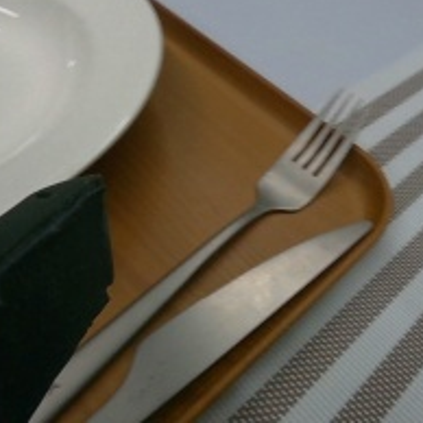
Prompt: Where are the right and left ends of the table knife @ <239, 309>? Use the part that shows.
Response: <364, 216> and <89, 418>

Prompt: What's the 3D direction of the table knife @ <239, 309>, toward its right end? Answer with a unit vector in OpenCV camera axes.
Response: (0.81, -0.47, 0.34)

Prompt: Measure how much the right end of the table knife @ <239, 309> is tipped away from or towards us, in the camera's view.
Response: Away from us by 19 degrees.

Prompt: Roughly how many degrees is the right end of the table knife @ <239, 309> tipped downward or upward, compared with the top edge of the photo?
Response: Upward by 36 degrees.

